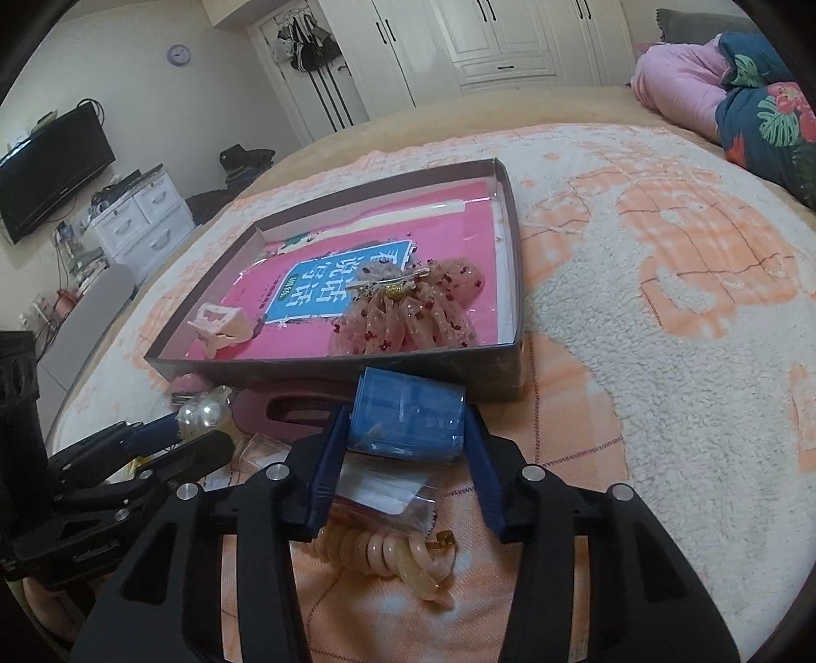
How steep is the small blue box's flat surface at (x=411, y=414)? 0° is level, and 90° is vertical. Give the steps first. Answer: Normal (right, down, forward): [0.11, -0.62, -0.77]
Up: [-0.29, -0.68, -0.68]
Result: 24 degrees
